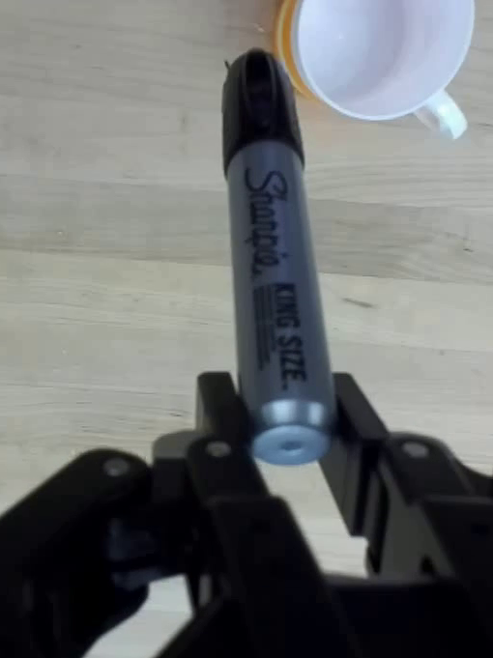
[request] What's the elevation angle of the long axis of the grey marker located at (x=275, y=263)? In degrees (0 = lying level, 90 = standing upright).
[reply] 56 degrees
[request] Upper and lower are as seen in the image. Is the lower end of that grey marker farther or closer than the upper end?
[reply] closer
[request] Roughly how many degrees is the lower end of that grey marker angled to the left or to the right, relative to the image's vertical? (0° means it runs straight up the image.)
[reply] right by 5 degrees
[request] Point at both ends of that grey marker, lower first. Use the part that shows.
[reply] (x=292, y=464) and (x=257, y=49)
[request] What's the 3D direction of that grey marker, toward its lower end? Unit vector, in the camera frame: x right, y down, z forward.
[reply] x=0.04, y=0.80, z=-0.60
